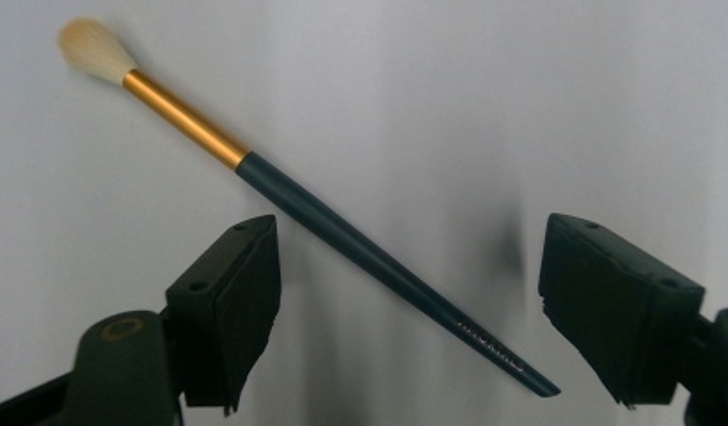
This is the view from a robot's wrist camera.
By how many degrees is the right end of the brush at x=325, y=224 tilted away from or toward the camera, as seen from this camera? away from the camera by 3 degrees
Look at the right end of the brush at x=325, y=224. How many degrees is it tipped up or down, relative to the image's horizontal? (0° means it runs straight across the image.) down by 37 degrees
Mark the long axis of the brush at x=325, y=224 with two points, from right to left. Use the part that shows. x=555, y=397 and x=64, y=27
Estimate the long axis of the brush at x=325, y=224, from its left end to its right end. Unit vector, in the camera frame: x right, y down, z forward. (0.79, 0.61, 0.09)
